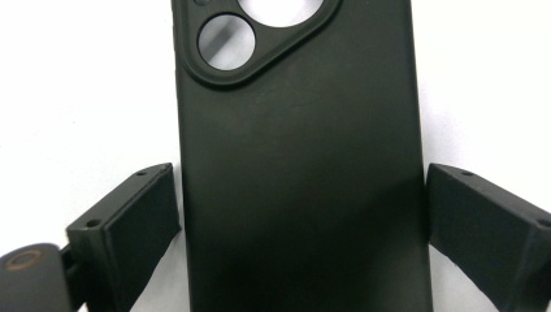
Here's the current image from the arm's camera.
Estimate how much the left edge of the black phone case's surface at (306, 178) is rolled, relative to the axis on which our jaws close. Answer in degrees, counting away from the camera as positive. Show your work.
Normal (right, down, forward): x=0.00, y=0.01, z=-1.00
Line between the fingertips: x=1.00, y=0.00, z=0.00
Result: 0
